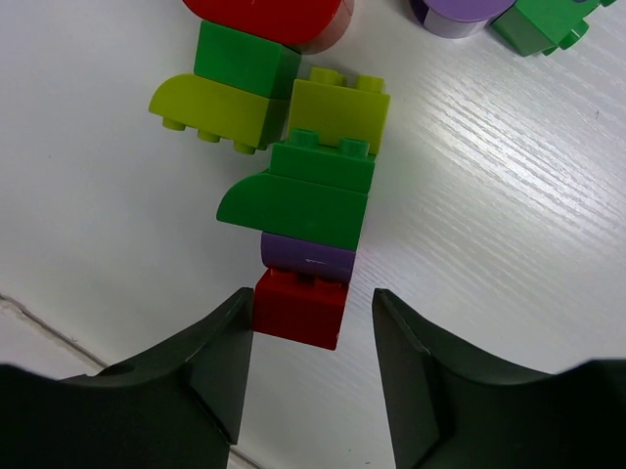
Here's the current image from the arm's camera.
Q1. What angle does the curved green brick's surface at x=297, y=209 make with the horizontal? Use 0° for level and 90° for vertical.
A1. 3°

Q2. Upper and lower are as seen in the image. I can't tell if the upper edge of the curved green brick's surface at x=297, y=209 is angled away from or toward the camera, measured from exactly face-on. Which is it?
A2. toward

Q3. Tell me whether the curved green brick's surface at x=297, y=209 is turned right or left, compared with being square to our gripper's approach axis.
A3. left

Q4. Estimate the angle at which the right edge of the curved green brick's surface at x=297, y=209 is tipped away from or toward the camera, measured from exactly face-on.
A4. toward by 11°

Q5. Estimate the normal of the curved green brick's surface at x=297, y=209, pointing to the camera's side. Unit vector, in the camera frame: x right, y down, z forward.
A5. [-0.14, 0.27, -0.95]

